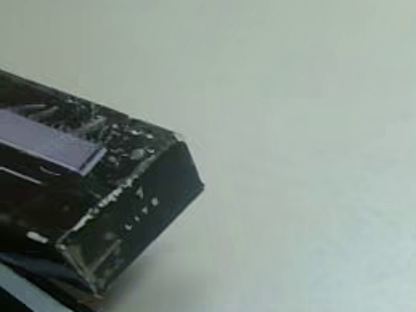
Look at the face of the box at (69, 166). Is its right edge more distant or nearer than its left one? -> Nearer.
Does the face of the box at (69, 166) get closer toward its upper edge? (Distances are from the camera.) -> No.
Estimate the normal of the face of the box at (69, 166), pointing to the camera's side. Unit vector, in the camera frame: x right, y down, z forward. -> [-0.18, -0.76, -0.62]
